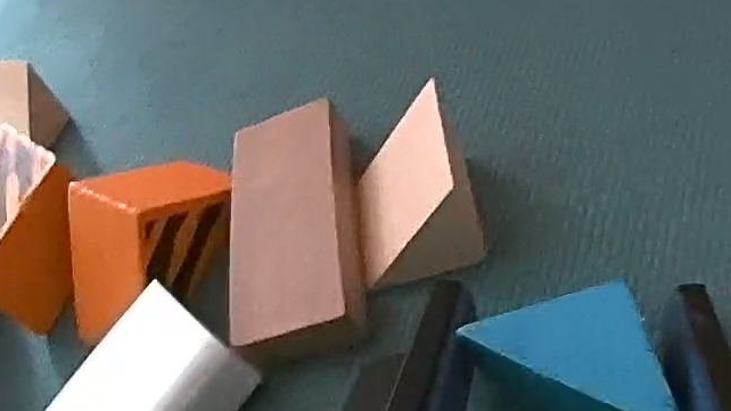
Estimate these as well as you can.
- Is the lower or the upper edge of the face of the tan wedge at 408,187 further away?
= the upper edge
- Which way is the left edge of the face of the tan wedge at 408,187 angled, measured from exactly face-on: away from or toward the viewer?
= away from the viewer
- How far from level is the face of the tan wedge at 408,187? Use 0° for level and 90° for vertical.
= 34°
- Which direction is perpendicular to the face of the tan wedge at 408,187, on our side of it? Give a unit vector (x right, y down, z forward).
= x=-0.82, y=-0.26, z=-0.51
